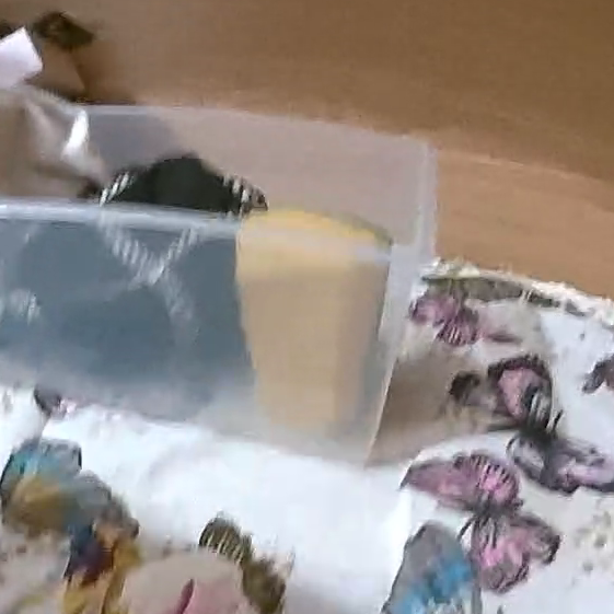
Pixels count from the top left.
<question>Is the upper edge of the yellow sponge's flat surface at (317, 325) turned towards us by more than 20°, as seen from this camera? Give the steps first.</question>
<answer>Normal (right, down, forward): [-0.19, 0.49, -0.85]
Result: yes</answer>
